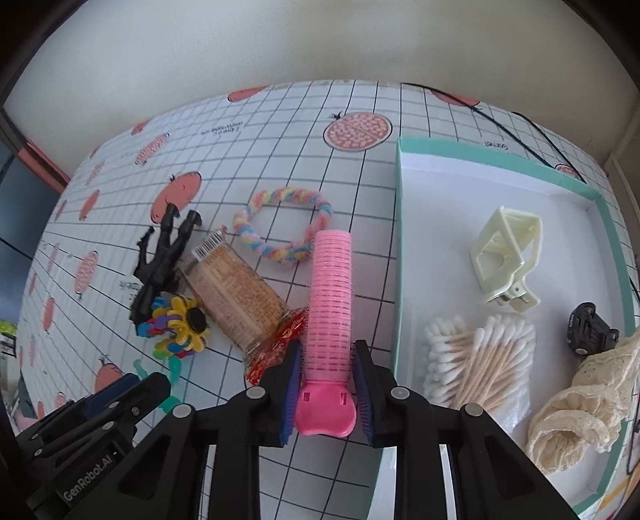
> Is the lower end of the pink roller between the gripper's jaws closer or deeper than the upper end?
closer
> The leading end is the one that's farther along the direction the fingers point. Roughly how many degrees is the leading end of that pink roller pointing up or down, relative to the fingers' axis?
55 degrees up
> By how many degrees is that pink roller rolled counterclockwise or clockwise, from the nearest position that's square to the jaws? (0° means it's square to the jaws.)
4 degrees clockwise
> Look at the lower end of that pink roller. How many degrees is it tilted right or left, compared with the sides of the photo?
3 degrees left
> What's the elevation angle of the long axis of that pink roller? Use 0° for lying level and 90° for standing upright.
1 degree
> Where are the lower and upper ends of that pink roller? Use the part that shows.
(323, 436) and (334, 230)
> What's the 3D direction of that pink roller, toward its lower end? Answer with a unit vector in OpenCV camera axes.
(-0.06, 0.90, -0.42)
